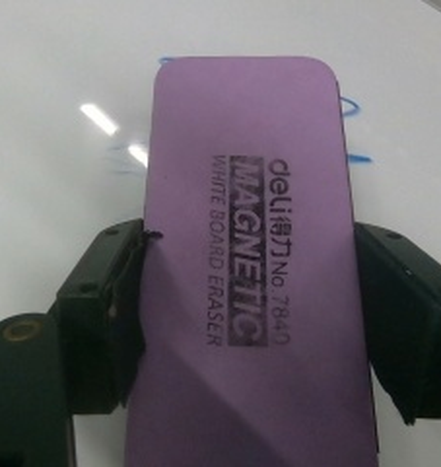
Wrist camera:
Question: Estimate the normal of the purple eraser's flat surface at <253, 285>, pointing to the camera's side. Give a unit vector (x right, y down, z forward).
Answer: (0.00, -0.26, -0.97)

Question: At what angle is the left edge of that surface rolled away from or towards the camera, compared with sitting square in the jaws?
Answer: Away by 2°

